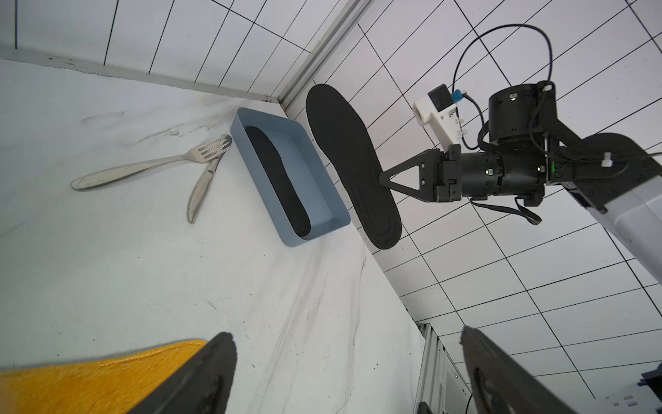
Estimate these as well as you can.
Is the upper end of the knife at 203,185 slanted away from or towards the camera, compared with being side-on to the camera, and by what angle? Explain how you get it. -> Ends: upper 220,149; lower 186,222
Axis, lower to upper (right, down, forward): [-0.01, -0.76, 0.65]
Result: away from the camera by 40°
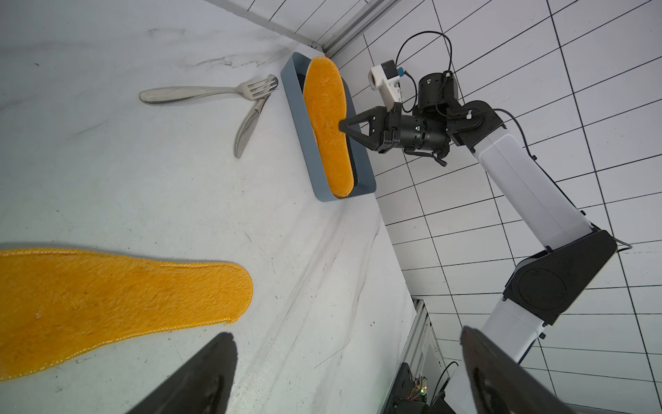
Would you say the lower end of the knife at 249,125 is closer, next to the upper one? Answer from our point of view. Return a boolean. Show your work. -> Ends: lower 233,156; upper 264,92
Axis, upper to lower (right, down, forward): [-0.16, 0.83, -0.53]
Result: true
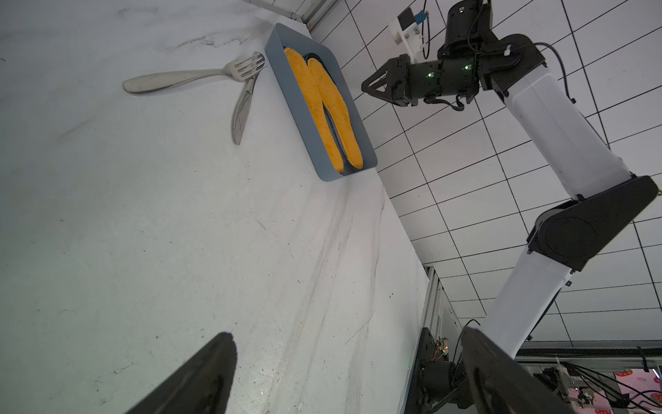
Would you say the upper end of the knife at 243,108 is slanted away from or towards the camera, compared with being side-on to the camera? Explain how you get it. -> Ends: upper 253,71; lower 233,143
Axis, lower to upper (right, down, forward): [0.02, -0.88, 0.48]
Result: away from the camera
